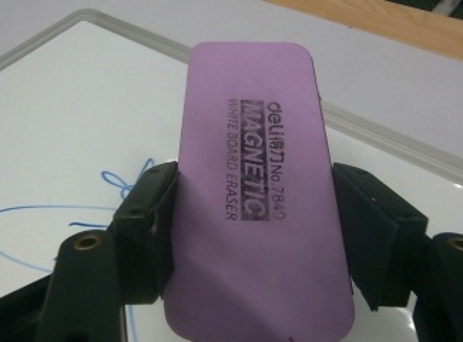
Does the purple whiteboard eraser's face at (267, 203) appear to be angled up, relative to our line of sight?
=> Yes
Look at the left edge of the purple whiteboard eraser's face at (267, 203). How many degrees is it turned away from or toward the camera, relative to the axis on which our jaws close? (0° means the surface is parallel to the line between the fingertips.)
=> Away from the camera by 3°
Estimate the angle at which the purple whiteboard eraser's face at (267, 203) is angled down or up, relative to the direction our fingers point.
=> Up by 43°
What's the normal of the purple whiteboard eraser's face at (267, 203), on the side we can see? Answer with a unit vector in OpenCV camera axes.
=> x=-0.02, y=-0.42, z=-0.91
